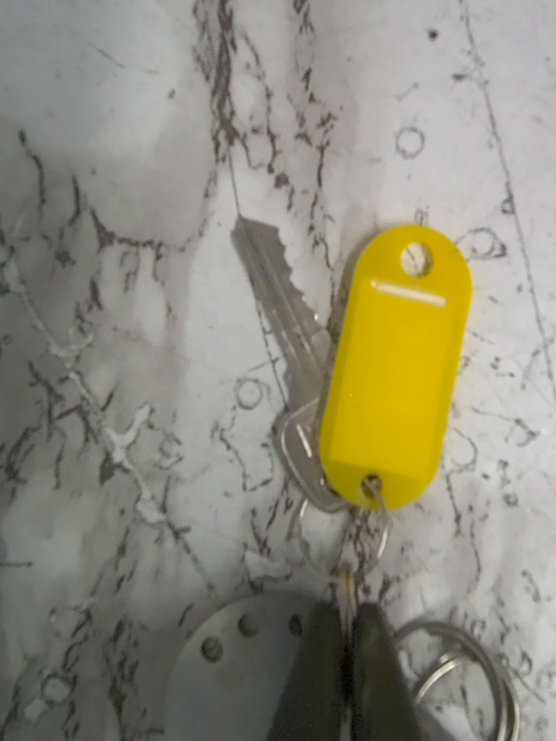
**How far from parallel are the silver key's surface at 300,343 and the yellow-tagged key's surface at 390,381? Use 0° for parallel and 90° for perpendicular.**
3°

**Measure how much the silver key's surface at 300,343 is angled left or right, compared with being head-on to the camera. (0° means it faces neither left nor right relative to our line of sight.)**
2° left

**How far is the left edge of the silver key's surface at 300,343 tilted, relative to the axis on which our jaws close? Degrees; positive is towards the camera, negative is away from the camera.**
1

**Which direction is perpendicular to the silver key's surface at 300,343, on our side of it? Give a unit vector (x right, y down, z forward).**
[-0.08, 0.01, -1.00]

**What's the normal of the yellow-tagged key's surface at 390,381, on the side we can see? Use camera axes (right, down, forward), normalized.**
[-0.10, 0.06, -0.99]

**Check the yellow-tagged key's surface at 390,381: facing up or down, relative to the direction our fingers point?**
up

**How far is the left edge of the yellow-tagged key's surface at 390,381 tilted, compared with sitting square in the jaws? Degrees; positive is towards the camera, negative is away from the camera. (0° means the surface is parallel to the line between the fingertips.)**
-1

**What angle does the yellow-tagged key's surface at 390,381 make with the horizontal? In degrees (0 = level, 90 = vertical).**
2°

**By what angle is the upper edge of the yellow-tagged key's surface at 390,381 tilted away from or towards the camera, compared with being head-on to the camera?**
5° towards the camera

